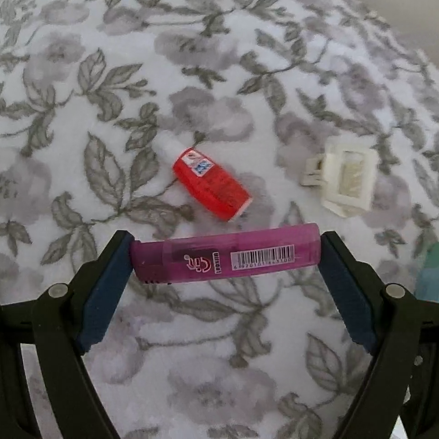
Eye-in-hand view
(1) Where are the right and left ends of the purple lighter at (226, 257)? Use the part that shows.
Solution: (321, 241) and (130, 265)
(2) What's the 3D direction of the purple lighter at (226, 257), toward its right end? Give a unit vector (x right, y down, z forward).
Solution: [0.99, -0.12, 0.00]
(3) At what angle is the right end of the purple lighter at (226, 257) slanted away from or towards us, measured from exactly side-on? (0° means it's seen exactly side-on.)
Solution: 0 deg
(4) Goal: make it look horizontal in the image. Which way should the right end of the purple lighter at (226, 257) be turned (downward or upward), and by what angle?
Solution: Turn it downward by 7 deg
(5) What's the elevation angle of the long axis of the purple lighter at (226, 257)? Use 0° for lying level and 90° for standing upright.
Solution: 10 deg
